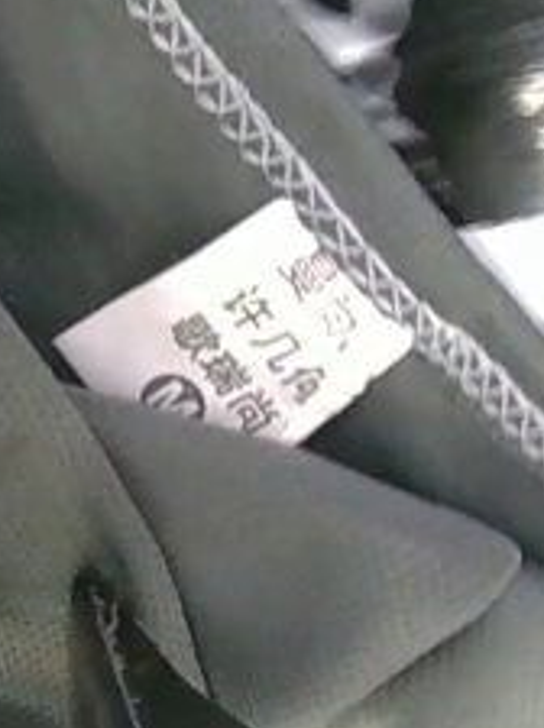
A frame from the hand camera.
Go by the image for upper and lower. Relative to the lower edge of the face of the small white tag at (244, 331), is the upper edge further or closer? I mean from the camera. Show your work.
Normal (right, down, forward): x=-0.01, y=0.41, z=-0.91
Result: Closer.

